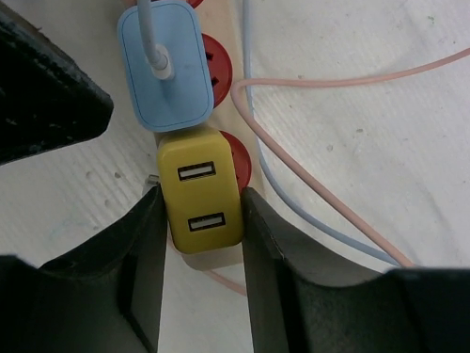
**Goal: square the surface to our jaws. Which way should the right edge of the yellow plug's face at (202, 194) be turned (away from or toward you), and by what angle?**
turn it 5° toward me

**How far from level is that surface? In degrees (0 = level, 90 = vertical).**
2°

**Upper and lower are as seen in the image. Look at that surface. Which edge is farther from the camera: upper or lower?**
lower

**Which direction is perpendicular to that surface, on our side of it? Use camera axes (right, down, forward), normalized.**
(0.15, 0.18, -0.97)

